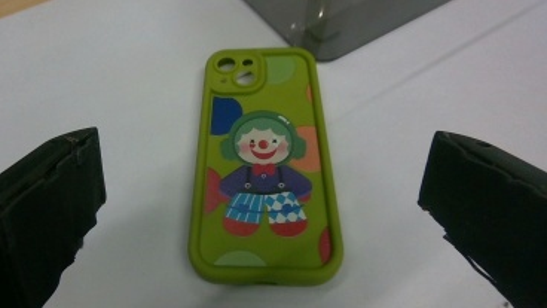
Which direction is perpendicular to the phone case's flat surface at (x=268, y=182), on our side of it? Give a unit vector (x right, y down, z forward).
(0.05, -0.47, -0.88)
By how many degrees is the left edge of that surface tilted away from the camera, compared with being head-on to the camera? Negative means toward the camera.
-2
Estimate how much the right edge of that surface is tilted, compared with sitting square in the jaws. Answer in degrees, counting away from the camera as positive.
-4
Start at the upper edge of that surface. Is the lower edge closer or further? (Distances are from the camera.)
Closer
